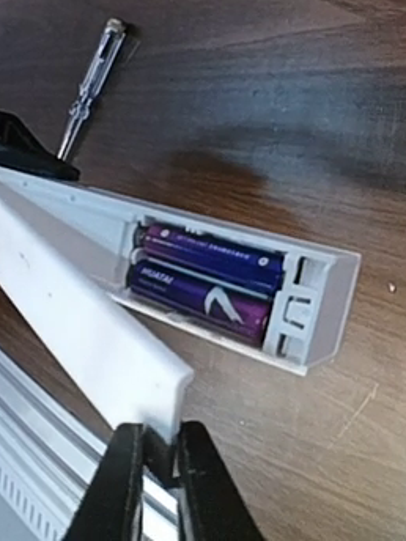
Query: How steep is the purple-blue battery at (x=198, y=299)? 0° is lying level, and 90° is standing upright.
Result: 7 deg
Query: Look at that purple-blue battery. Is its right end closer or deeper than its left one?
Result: closer
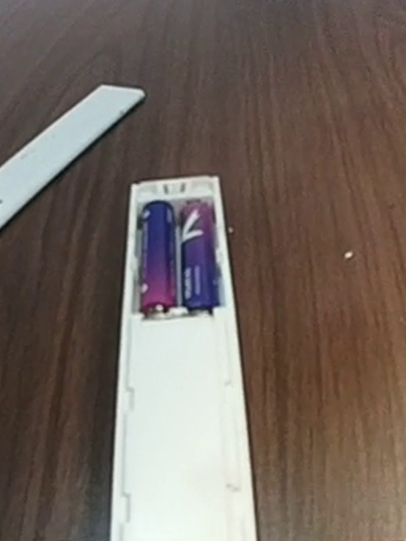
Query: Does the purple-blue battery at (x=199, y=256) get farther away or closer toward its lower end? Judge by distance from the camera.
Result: closer
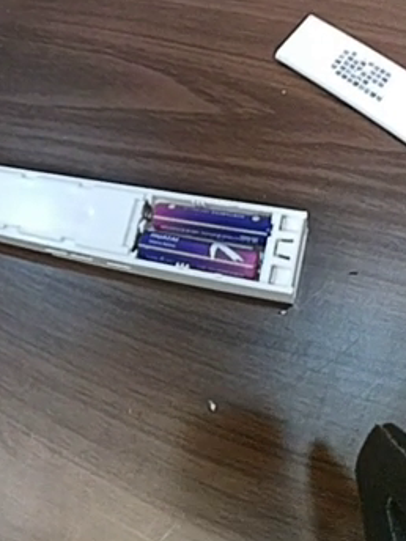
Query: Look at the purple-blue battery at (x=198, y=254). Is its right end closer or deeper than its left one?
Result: closer
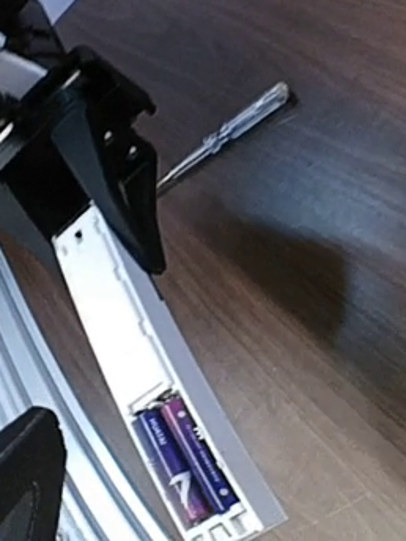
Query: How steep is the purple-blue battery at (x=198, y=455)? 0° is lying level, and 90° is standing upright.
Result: 5 deg
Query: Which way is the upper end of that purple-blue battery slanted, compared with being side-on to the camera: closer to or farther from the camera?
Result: farther
